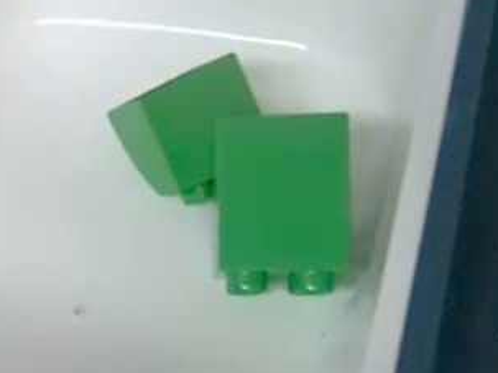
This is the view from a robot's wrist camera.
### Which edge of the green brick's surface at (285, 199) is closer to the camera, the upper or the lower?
The lower edge

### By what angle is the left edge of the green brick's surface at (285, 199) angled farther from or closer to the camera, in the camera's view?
2 deg closer to the camera

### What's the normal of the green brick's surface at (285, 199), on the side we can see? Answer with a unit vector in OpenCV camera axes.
[0.00, -0.17, -0.99]

